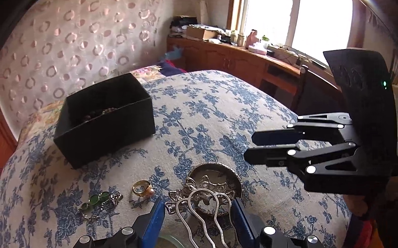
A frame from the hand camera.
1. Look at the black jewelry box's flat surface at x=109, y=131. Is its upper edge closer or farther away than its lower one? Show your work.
Normal (right, down, forward): (0.54, 0.56, -0.63)
Result: Closer
